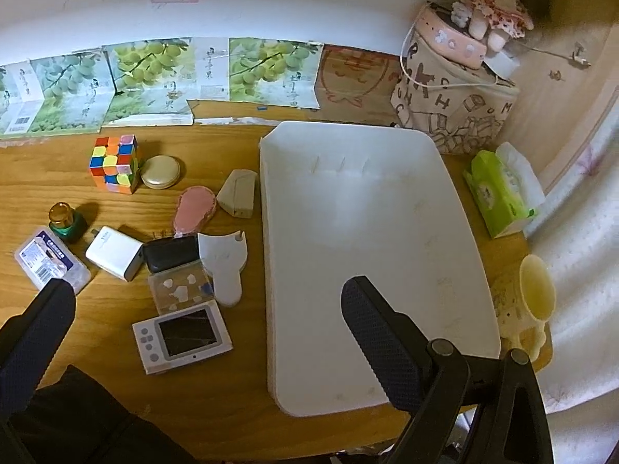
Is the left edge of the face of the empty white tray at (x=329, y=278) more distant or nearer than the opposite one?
Nearer

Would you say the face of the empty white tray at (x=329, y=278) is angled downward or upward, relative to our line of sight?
Upward

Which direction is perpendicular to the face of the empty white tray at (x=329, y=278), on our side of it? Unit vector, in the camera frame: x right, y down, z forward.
[0.21, -0.47, -0.86]

